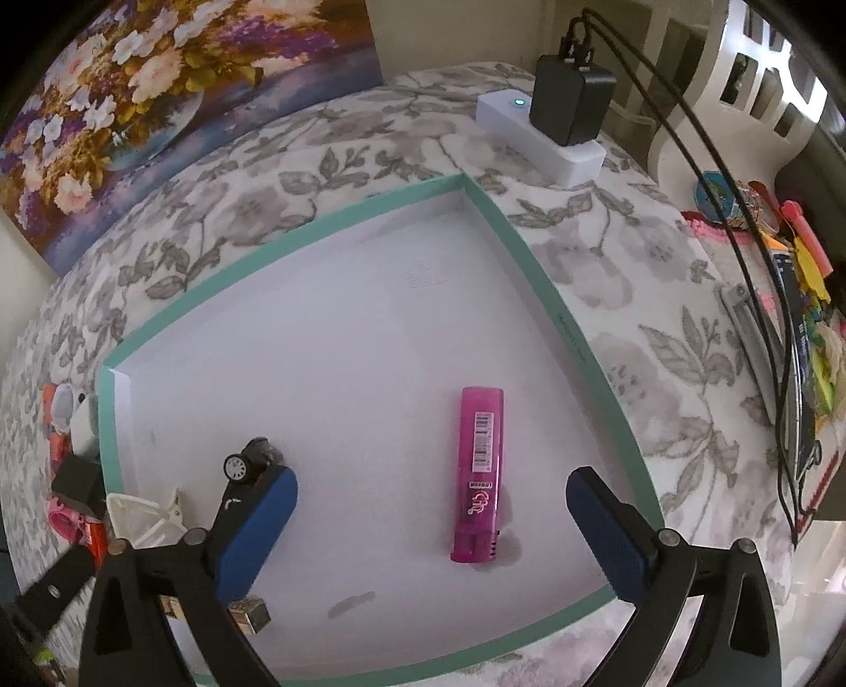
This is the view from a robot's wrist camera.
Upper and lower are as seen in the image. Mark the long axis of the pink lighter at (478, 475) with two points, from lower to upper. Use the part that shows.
(472, 563) and (481, 387)
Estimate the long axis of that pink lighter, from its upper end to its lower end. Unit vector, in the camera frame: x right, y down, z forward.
[-0.06, 0.93, -0.36]
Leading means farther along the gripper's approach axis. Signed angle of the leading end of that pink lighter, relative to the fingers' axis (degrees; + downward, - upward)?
-59
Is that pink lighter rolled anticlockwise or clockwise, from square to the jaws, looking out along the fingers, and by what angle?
4° clockwise
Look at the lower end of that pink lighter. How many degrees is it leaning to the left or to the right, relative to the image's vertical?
3° left
